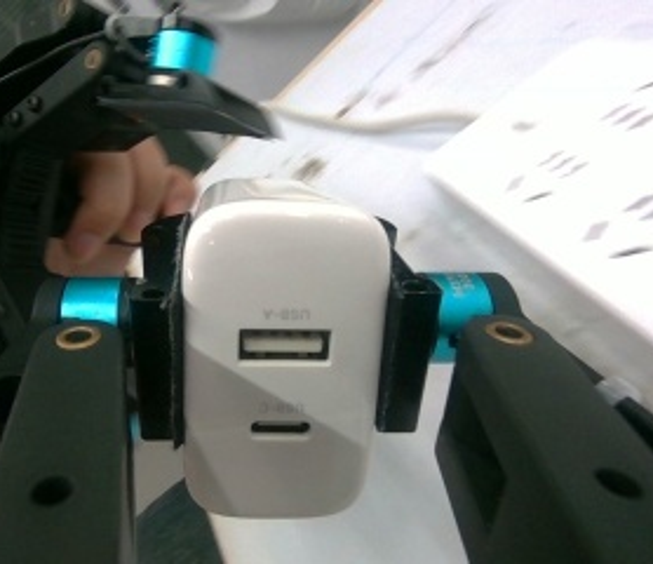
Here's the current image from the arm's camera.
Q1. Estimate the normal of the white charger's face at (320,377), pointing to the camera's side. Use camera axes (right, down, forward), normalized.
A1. (0.18, 0.16, -0.97)

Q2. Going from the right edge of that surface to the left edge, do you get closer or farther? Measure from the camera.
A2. Closer

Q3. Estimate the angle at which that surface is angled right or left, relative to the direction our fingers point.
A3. 1° left

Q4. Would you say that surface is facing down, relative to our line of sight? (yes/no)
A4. Yes

